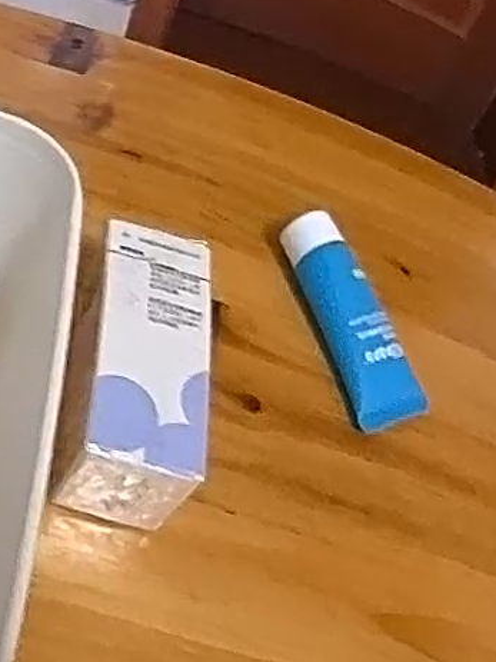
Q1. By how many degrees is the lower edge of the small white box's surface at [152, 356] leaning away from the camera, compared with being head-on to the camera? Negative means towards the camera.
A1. -36

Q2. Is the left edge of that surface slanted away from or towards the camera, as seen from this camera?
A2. towards

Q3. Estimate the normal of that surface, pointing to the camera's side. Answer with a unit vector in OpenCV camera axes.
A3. [0.43, -0.57, -0.70]

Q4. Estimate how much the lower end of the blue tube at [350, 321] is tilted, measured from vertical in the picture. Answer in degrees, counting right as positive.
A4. 25

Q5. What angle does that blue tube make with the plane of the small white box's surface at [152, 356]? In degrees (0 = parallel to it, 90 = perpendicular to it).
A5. 8 deg

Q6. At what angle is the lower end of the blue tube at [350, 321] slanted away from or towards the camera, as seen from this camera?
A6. towards by 12 deg

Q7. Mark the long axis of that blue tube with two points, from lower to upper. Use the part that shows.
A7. [395, 427] and [299, 217]

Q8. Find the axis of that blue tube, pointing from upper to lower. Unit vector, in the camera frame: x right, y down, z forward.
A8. [0.41, 0.88, -0.25]

